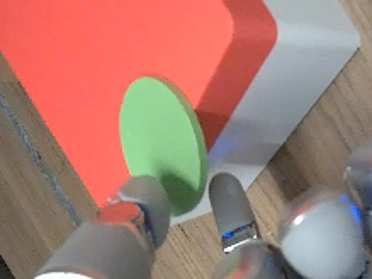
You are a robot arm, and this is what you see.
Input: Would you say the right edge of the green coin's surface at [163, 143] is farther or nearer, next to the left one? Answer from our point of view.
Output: nearer
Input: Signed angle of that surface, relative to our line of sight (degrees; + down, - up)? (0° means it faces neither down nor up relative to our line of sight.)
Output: 7
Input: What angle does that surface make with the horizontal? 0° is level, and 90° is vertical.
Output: 5 deg
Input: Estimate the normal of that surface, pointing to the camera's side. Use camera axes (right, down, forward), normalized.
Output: x=-0.76, y=0.06, z=-0.64
